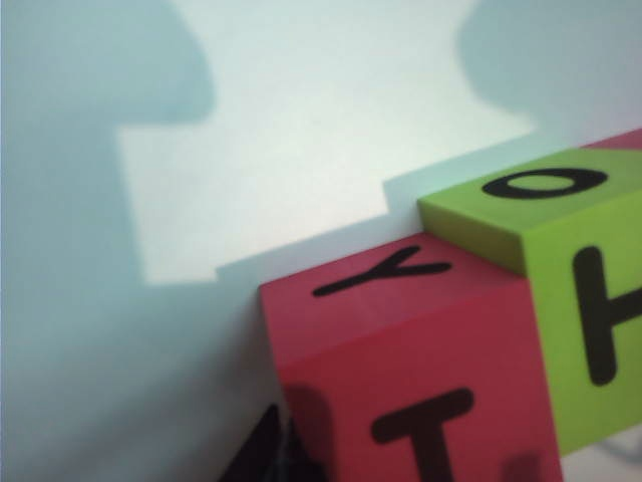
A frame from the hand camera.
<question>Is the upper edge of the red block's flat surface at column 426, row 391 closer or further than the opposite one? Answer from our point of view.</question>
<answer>closer</answer>
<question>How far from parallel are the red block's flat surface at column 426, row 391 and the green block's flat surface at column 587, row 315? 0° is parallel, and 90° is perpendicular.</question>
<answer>1°</answer>
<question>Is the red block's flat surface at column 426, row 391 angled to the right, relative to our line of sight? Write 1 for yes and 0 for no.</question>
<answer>1</answer>
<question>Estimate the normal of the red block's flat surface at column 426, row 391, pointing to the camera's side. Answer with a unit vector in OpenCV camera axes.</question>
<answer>x=0.22, y=0.17, z=-0.96</answer>
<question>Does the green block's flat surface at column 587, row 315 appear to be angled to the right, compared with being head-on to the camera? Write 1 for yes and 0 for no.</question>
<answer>1</answer>
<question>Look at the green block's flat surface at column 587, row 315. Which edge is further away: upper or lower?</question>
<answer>the lower edge</answer>
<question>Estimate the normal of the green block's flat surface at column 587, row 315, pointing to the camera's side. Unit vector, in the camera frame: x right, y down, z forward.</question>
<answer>x=0.23, y=0.18, z=-0.96</answer>
